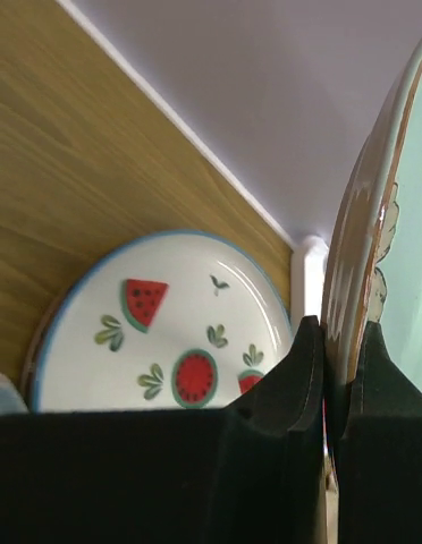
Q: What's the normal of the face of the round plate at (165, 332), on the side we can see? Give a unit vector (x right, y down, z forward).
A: x=0.68, y=-0.09, z=-0.72
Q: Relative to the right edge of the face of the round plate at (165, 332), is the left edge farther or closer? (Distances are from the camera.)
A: Closer.
